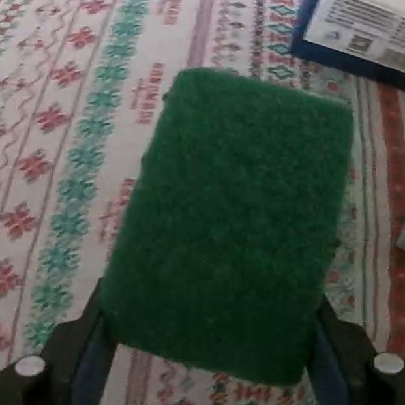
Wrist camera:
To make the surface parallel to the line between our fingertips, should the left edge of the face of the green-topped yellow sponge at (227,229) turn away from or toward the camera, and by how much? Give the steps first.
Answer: Normal (right, down, forward): (-0.02, -0.31, -0.95)
Line between the fingertips: (1.00, 0.01, 0.00)
Result: turn it toward the camera by 1°
